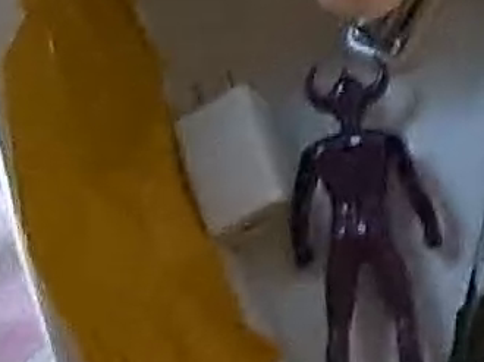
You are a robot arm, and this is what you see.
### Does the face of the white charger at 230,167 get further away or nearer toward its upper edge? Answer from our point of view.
further away

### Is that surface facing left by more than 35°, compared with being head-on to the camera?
no

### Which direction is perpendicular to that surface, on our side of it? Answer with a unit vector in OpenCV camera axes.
(-0.42, -0.26, -0.87)

